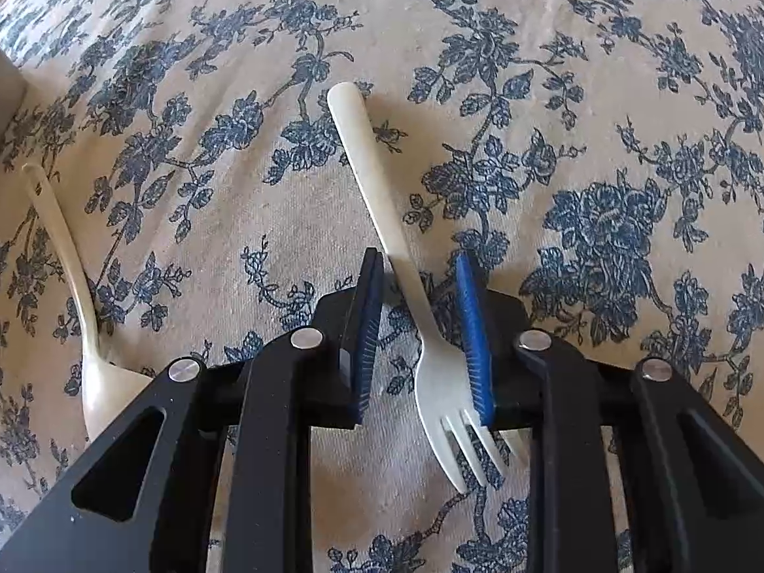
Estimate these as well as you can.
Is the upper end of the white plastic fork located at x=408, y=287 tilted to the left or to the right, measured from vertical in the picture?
left

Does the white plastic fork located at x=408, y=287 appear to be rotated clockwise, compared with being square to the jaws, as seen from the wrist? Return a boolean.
false

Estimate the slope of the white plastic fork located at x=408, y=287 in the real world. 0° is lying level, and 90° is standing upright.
1°

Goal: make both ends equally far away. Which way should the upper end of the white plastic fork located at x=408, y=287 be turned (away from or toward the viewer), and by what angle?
turn it 12° toward the viewer

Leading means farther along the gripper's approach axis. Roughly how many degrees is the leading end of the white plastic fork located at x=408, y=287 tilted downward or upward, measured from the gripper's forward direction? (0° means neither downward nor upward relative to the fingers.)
48° up

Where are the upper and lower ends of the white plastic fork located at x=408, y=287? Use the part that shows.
x=343, y=82 and x=481, y=486

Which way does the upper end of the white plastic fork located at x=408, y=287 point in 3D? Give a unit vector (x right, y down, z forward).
[-0.29, -0.94, 0.18]

